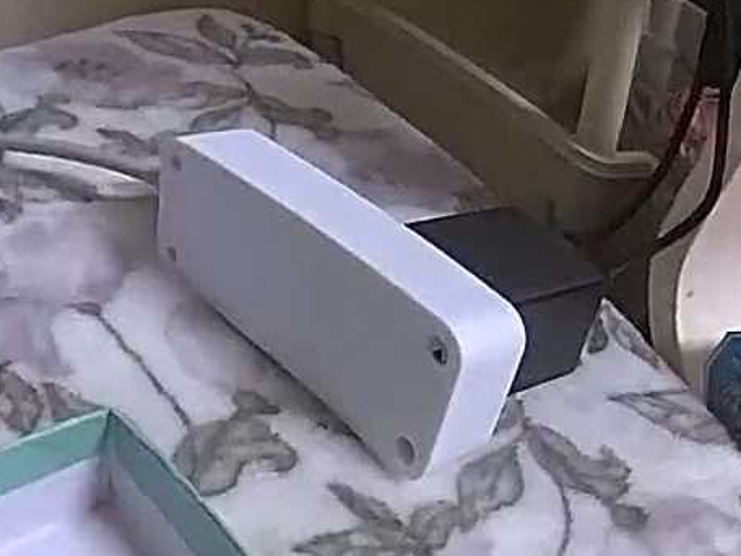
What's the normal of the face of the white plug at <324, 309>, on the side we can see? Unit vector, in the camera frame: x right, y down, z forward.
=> (-0.67, 0.20, -0.71)
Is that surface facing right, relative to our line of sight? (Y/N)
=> N
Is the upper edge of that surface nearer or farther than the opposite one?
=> nearer
